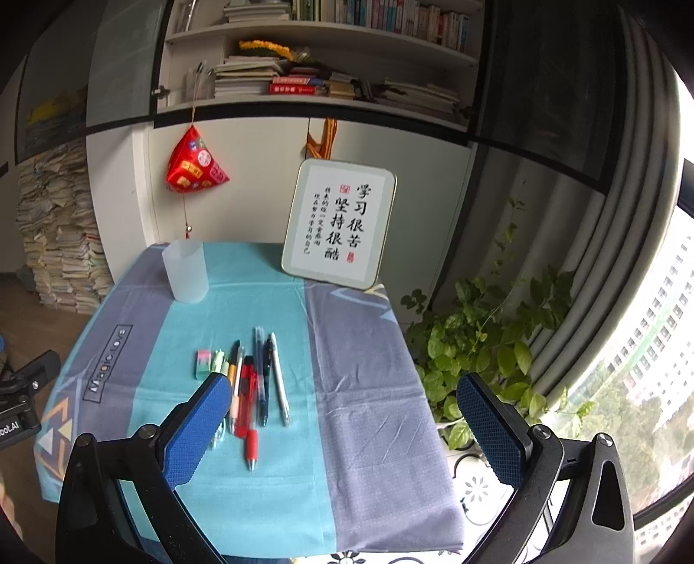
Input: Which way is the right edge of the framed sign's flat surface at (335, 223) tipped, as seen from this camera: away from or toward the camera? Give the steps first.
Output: Normal (right, down, forward): [-0.11, 0.13, -0.99]
Result: Toward
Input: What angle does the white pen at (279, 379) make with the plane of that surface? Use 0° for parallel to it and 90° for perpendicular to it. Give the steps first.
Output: Ends: lower (288, 425); upper (271, 332)
Axis, upper to lower (right, down, forward): [0.30, 0.57, -0.76]
Other normal: [-0.11, 0.13, -0.99]
Result: 53 degrees
